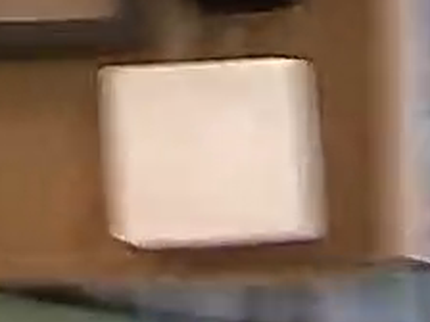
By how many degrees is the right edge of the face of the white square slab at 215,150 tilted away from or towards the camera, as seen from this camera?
4° towards the camera
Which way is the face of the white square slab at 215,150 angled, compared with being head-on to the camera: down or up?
Up
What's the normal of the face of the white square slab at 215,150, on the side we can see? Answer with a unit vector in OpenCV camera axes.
(-0.07, -0.17, -0.98)
